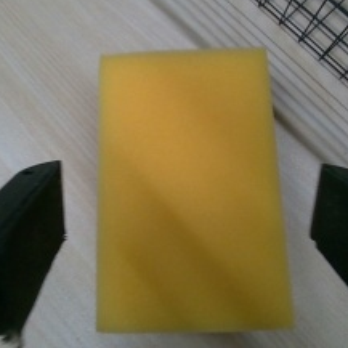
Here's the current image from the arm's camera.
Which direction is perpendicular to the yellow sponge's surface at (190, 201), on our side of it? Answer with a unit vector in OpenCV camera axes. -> (-0.01, -0.14, -0.99)
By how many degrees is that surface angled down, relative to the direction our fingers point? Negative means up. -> -29
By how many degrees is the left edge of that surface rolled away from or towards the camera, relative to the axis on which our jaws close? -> Away by 4 degrees
